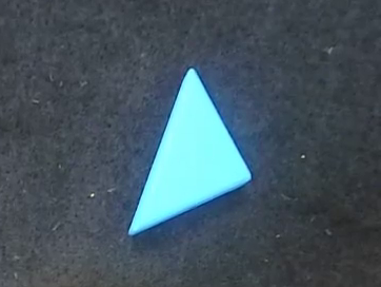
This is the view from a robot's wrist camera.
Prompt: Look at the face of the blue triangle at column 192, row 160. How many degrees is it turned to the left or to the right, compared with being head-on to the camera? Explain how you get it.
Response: Normal (right, down, forward): x=0.22, y=-0.27, z=-0.94
Result: to the right by 13 degrees

